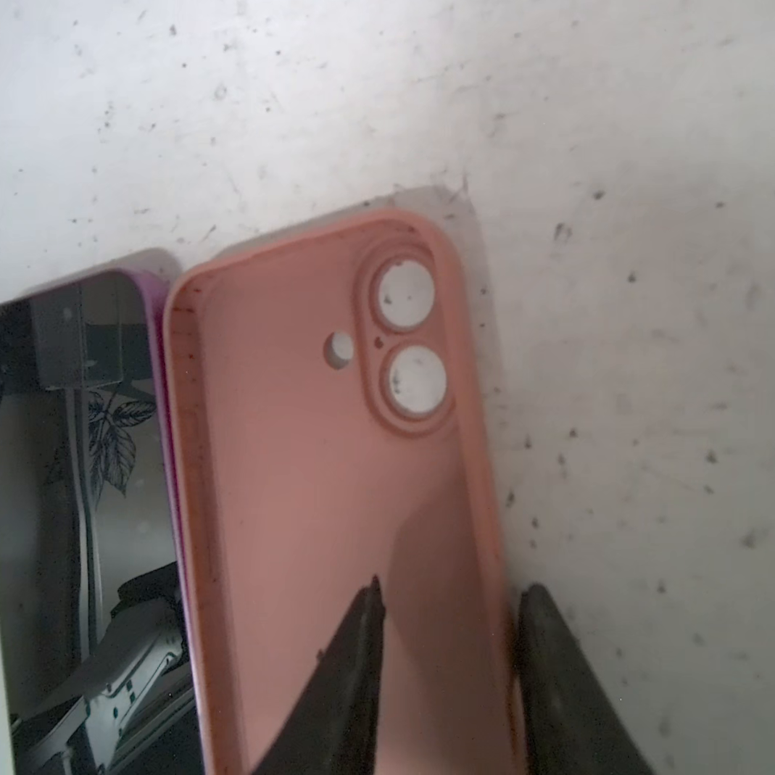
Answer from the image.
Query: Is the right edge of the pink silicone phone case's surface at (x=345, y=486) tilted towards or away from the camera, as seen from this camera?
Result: towards
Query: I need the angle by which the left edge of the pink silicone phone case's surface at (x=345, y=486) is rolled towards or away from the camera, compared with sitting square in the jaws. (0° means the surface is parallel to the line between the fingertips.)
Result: 18° away
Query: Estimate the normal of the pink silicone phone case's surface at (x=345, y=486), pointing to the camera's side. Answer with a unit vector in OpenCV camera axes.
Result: x=-0.43, y=0.07, z=-0.90
